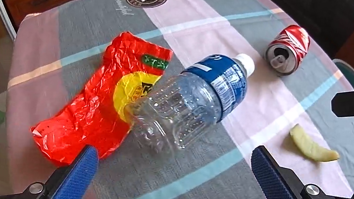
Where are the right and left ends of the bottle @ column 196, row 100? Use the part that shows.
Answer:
column 251, row 58 and column 139, row 142
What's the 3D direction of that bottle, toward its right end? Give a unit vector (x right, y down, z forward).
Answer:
[0.75, -0.53, 0.40]
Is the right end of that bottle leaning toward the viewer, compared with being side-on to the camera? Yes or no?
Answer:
No.
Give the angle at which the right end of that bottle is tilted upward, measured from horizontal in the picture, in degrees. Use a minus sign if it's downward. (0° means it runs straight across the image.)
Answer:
37
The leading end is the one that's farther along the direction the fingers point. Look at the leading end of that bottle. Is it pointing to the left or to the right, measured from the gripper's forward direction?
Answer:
Right.
